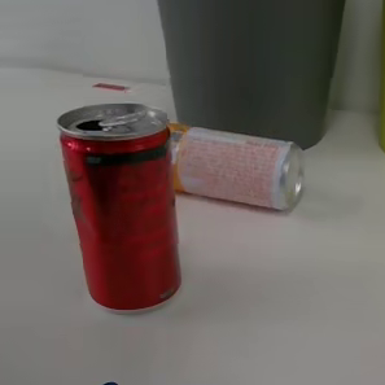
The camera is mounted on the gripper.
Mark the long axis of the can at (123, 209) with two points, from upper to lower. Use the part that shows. (111, 103) and (136, 311)
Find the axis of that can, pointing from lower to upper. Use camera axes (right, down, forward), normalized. x=-0.03, y=-0.90, z=-0.44
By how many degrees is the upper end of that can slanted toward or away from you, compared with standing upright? 0°
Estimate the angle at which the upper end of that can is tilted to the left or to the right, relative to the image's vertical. Left by 7°
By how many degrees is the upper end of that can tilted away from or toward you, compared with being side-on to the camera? Toward by 28°
